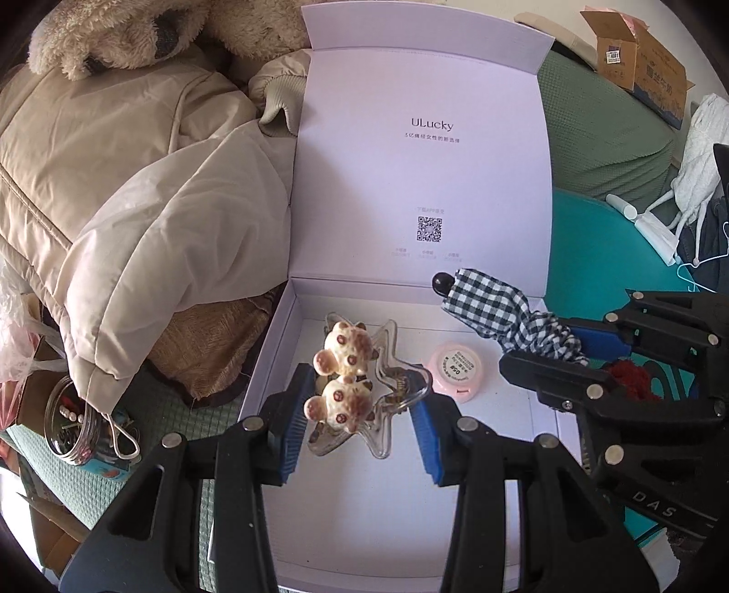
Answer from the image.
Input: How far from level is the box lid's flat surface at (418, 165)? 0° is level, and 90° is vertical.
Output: 49°.
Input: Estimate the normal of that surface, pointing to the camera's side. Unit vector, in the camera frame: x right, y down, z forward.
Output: [-0.09, 0.16, -0.98]
